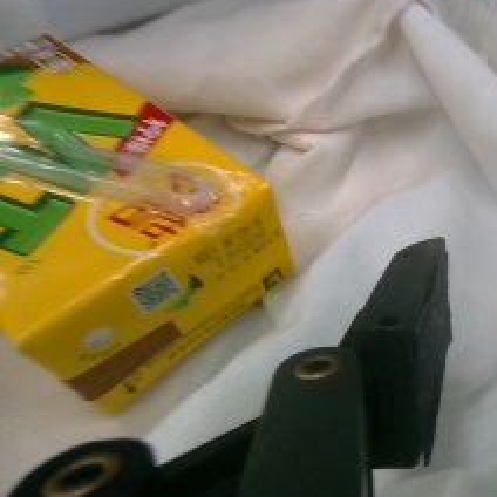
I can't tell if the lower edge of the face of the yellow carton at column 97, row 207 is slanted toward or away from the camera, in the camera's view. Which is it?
toward
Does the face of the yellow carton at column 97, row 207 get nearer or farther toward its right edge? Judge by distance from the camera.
nearer
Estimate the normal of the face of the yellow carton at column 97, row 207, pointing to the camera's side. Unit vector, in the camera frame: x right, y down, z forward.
(-0.19, -0.62, -0.76)
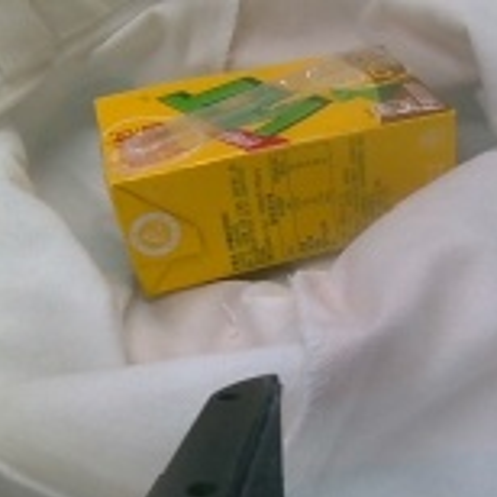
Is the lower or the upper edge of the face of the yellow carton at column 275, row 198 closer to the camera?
upper
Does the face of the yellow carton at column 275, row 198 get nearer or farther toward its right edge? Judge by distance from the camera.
farther
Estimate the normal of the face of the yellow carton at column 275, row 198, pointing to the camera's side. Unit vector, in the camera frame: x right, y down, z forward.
(0.18, 0.46, -0.87)
